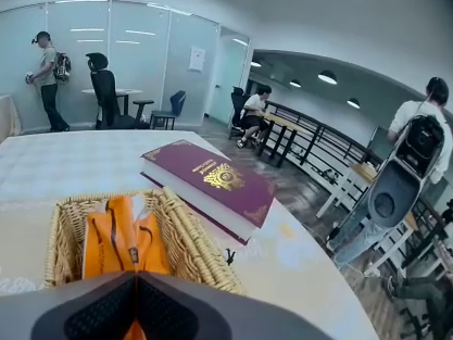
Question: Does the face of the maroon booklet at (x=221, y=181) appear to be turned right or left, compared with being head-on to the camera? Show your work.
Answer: Normal (right, down, forward): [0.33, -0.83, -0.45]
Result: right

